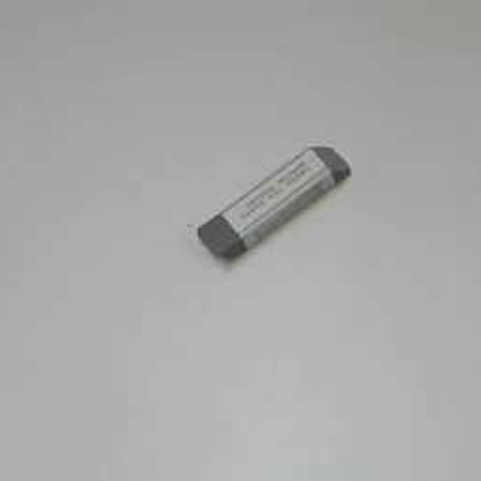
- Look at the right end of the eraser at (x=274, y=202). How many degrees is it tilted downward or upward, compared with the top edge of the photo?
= Upward by 37°
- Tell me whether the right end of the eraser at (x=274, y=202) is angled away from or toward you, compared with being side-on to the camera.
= Away from me
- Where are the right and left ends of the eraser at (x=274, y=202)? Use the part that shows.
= (x=339, y=152) and (x=209, y=251)
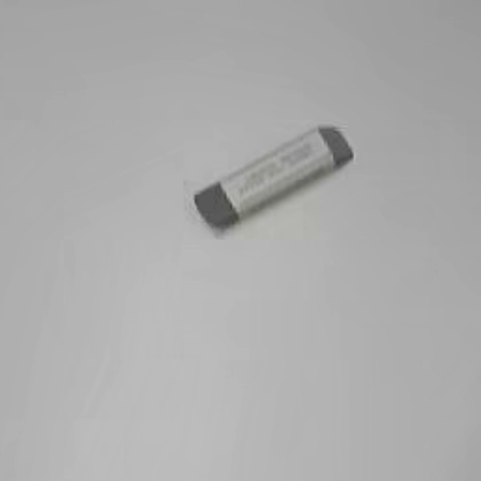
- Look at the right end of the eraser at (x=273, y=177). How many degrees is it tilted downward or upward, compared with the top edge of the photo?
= Upward by 28°
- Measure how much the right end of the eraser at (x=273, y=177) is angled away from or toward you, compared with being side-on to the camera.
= Away from me by 6°
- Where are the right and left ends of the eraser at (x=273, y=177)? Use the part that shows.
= (x=346, y=138) and (x=201, y=214)
